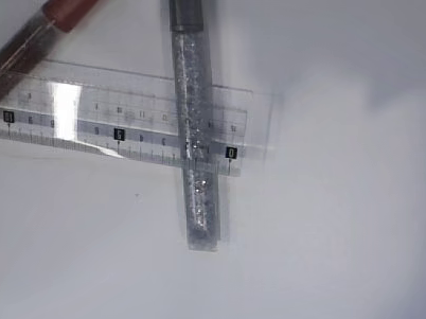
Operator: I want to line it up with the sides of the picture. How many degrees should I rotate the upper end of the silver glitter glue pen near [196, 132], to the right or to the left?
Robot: Turn it 3 degrees to the right
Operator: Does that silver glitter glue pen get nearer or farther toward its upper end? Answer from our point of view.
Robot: Nearer
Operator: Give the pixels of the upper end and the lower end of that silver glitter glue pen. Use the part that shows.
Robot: [189, 0] and [203, 251]
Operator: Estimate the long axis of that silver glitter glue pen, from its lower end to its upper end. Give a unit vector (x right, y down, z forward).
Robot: x=-0.03, y=-0.98, z=-0.19
